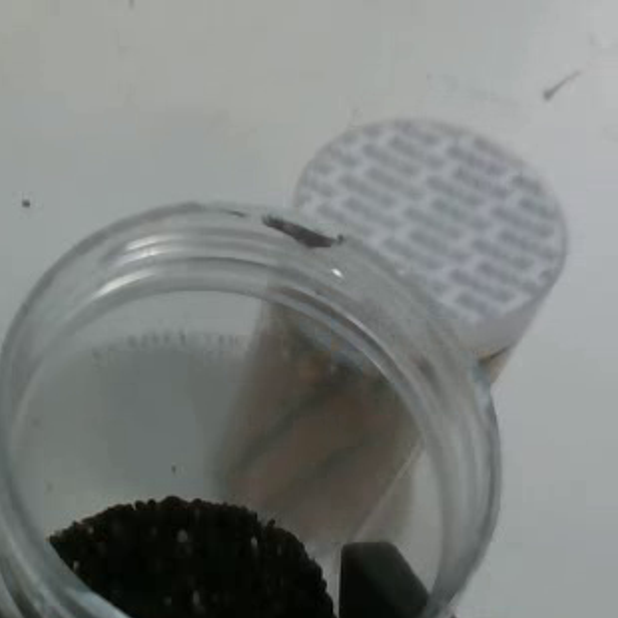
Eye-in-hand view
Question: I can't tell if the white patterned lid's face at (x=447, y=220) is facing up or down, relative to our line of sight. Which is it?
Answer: Up

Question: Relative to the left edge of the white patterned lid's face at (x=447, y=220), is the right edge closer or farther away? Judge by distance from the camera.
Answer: Farther away

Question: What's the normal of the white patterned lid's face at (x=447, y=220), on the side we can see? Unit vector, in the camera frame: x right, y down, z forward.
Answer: x=0.22, y=-0.59, z=-0.78

